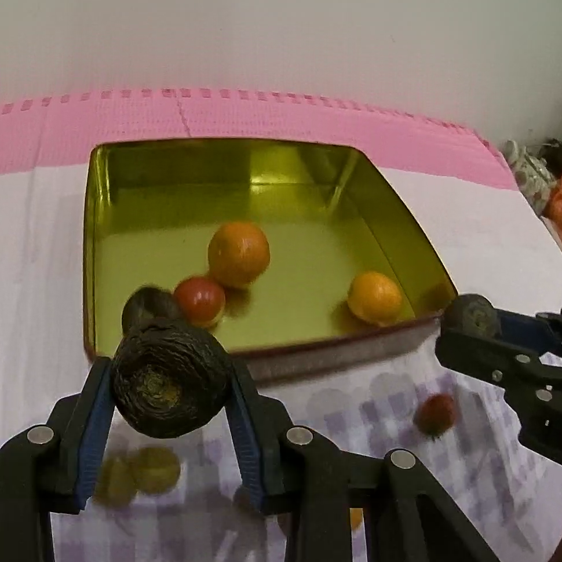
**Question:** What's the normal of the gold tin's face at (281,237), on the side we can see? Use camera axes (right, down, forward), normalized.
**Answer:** (0.28, -0.58, -0.76)

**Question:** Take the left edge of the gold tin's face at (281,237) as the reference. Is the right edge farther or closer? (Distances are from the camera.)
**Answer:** farther

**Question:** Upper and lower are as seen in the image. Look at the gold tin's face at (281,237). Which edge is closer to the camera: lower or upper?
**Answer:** the lower edge

